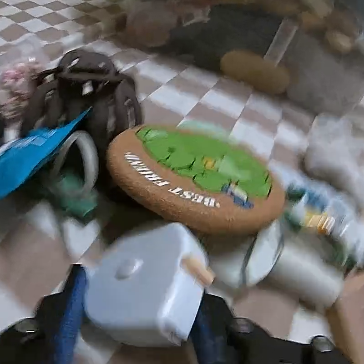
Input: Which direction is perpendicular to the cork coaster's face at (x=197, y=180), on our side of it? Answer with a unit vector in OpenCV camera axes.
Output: (0.28, -0.78, -0.55)
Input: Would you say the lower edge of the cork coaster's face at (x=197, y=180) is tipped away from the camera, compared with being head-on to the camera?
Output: No
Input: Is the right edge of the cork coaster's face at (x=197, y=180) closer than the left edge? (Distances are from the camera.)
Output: No
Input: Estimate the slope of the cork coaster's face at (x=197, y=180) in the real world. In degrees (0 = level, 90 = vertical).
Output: 13°
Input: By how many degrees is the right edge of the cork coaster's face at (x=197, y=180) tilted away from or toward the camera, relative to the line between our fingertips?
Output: 10° away
